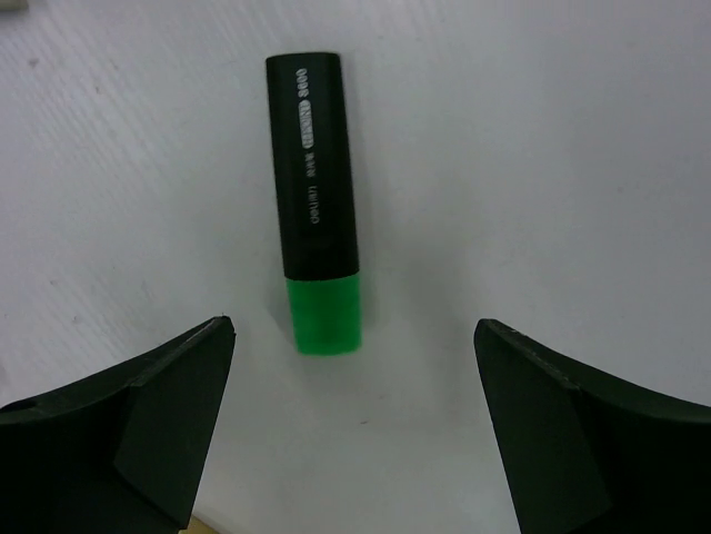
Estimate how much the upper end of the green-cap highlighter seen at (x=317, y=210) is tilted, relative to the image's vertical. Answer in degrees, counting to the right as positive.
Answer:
-6
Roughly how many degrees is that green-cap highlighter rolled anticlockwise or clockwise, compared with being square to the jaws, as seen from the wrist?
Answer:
5° anticlockwise.
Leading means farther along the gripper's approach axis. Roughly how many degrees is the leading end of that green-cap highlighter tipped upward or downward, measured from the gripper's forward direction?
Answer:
59° up.
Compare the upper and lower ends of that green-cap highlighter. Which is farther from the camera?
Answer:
Lower.
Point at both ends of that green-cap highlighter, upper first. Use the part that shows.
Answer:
(x=300, y=53) and (x=332, y=354)
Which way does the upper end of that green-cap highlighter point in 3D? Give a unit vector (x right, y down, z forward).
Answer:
[-0.08, -0.95, -0.31]
